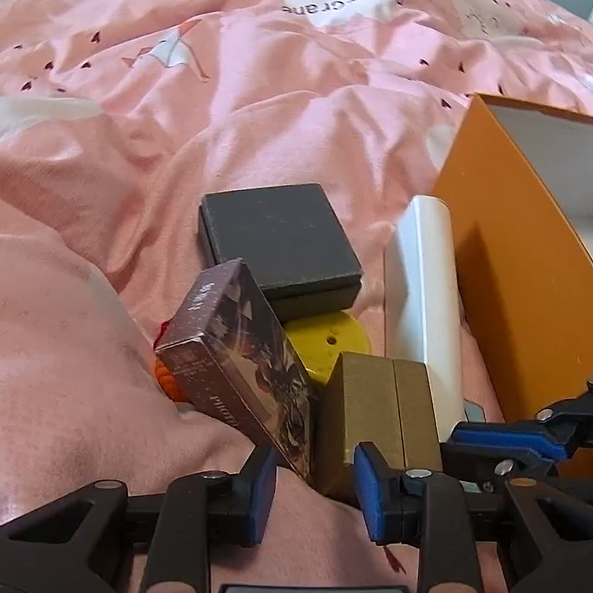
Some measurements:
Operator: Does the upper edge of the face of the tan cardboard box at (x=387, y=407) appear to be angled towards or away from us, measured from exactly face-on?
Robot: away
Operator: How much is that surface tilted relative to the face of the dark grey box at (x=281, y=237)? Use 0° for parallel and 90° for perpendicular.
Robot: 8 deg
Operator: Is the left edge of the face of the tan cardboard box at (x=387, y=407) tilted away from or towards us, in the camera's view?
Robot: towards
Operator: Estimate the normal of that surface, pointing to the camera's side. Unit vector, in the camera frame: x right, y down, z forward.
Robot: (0.19, -0.69, -0.70)
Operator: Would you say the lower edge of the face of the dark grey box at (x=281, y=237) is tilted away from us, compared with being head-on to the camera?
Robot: no
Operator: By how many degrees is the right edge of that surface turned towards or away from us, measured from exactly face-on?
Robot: 10 deg away
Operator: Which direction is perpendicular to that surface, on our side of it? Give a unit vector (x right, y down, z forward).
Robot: (0.15, -0.58, -0.80)
